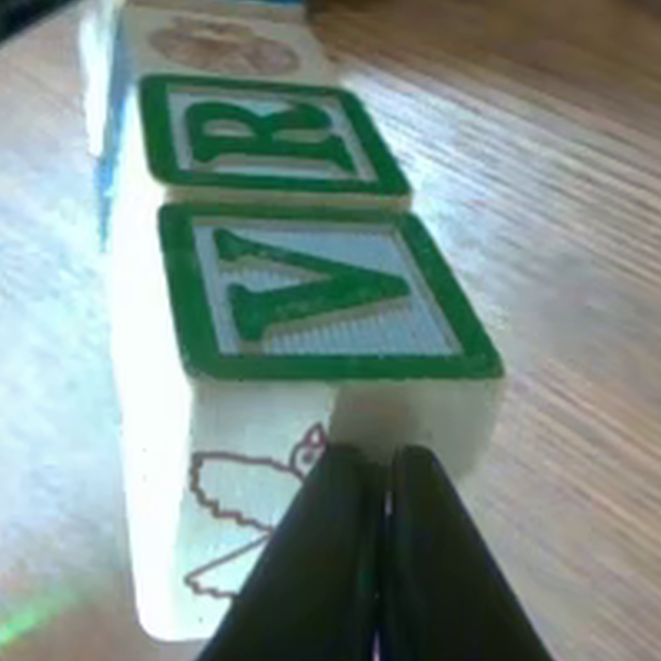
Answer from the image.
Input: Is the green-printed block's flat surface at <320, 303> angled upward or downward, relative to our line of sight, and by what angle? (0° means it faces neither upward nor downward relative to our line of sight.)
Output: 55° upward
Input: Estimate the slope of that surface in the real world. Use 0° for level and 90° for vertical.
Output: 87°
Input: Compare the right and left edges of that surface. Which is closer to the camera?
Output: the left edge
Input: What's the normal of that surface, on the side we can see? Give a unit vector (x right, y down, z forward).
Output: [0.16, -0.80, -0.58]
